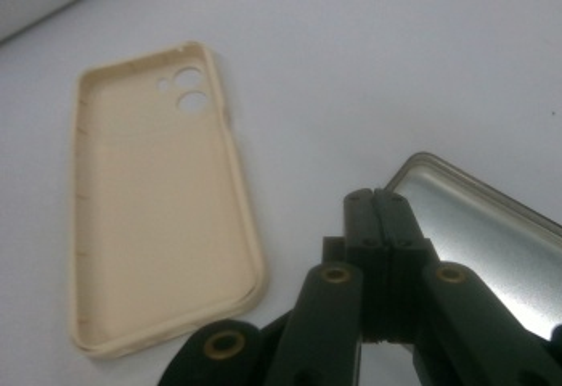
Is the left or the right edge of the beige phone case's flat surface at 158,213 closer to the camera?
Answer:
The right edge.
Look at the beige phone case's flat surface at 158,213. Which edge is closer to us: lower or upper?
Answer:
The lower edge.
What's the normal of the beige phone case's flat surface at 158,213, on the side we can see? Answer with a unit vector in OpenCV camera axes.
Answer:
[-0.19, -0.46, -0.87]
